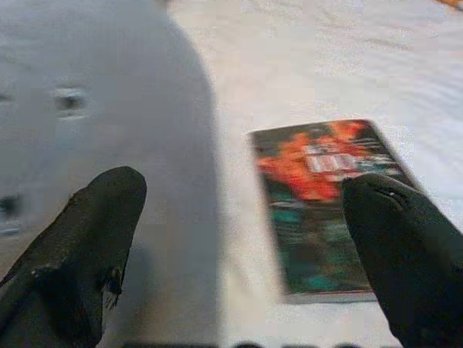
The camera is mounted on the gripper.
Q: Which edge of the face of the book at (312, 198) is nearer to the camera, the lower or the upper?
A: Lower
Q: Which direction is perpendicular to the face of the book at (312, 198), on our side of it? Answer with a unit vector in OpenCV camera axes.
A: [-0.08, -0.71, -0.70]
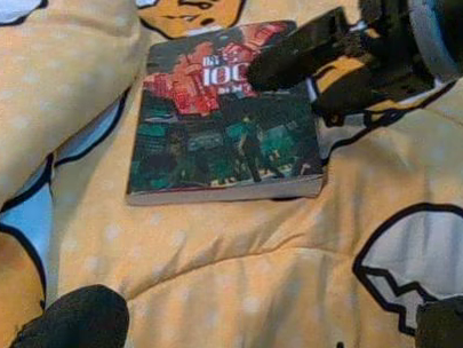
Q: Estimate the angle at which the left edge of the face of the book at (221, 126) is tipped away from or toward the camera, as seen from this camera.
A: Away by 5 degrees
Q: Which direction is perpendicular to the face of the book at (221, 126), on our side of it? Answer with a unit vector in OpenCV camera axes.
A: [-0.04, -0.71, -0.71]
